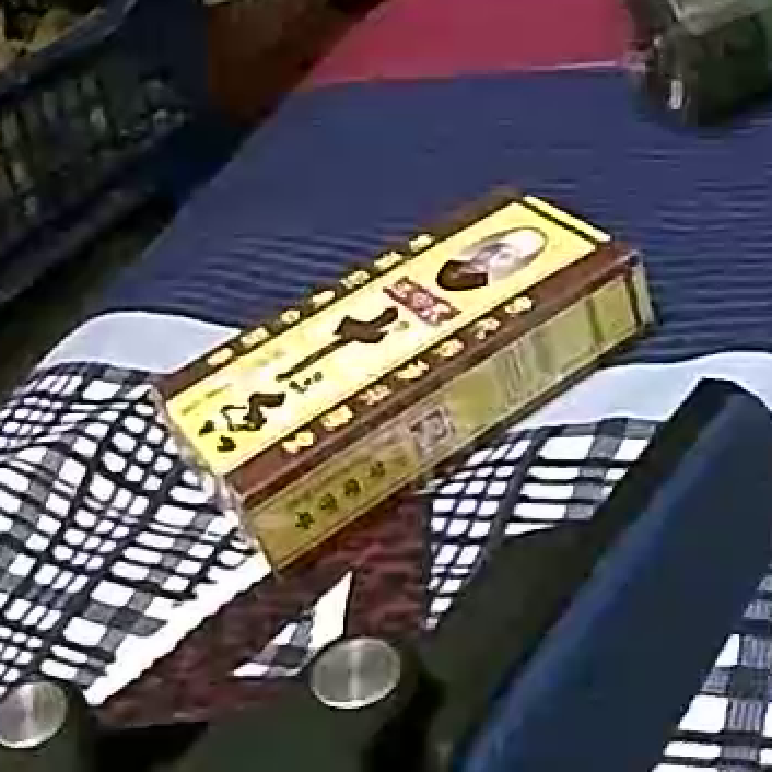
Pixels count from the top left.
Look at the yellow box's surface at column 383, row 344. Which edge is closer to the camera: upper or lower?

The lower edge

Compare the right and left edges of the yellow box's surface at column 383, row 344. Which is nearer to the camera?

The right edge

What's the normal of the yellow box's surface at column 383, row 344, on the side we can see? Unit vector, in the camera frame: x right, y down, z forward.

[-0.29, -0.79, -0.54]

